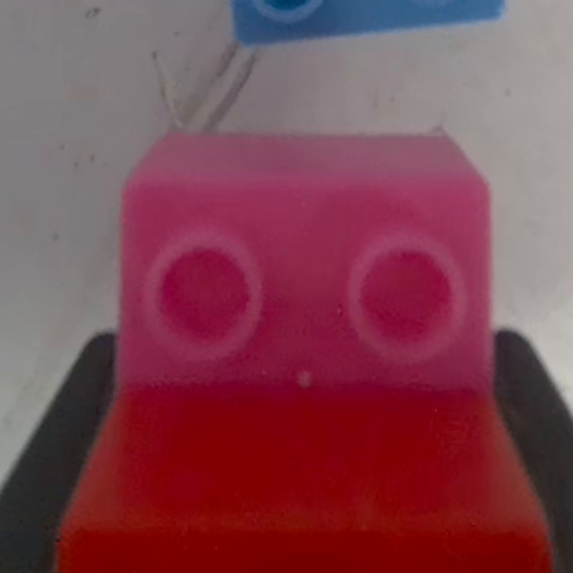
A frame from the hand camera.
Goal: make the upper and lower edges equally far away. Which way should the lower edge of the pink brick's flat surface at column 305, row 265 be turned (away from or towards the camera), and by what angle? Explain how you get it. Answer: Normal (right, down, forward): [0.02, 0.30, -0.95]
Result: Turn it 17° towards the camera.
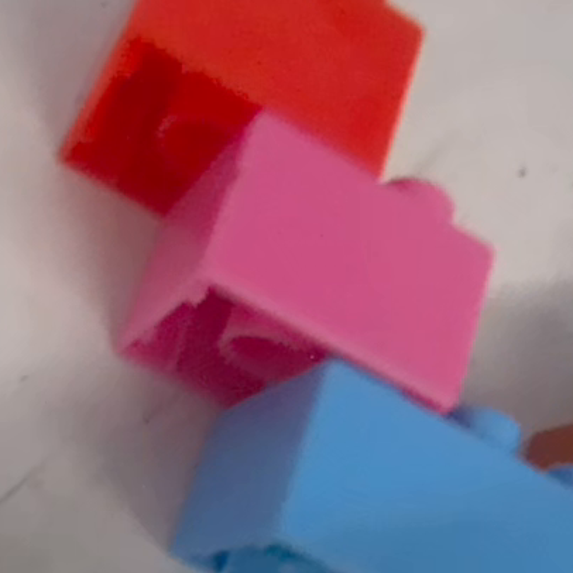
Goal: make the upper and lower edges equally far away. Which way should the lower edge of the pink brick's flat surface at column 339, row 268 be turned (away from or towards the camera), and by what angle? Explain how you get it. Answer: Normal (right, down, forward): [0.43, -0.27, -0.86]
Result: Turn it 18° away from the camera.
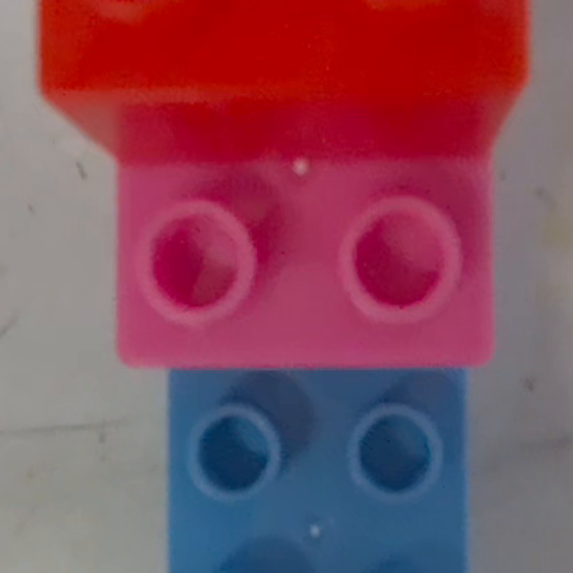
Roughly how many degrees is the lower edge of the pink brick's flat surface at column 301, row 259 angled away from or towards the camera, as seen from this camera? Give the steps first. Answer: Normal (right, down, forward): [-0.13, -0.04, -0.99]
Result: 4° towards.
